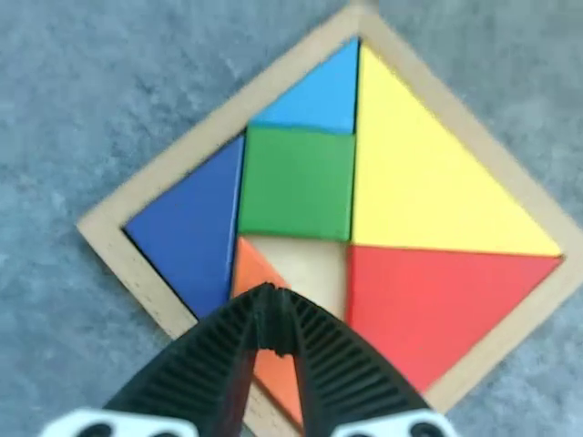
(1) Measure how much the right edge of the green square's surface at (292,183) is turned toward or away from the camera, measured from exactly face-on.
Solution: away by 2 degrees
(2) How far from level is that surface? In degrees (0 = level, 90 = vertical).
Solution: 0 degrees
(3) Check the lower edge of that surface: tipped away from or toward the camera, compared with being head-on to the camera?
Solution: toward
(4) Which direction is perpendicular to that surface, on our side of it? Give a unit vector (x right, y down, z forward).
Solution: [0.04, -0.10, -0.99]
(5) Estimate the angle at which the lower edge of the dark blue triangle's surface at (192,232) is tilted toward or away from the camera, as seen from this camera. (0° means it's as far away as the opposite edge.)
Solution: toward by 2 degrees
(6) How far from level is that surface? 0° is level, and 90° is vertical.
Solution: 2 degrees
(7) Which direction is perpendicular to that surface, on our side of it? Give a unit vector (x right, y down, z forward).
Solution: [0.06, -0.07, -1.00]
